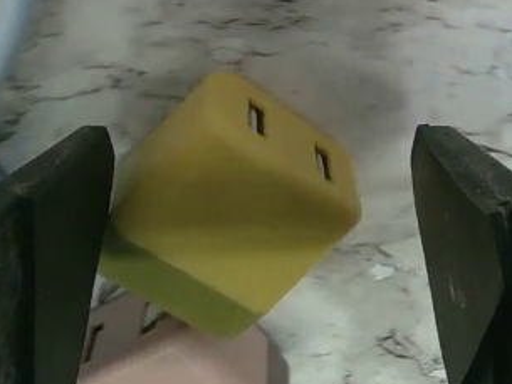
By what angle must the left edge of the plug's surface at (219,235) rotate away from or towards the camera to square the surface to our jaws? Turn it away from the camera by 3°.
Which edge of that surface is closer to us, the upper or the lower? The upper edge.
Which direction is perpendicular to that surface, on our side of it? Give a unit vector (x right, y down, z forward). (0.01, 0.60, -0.80)
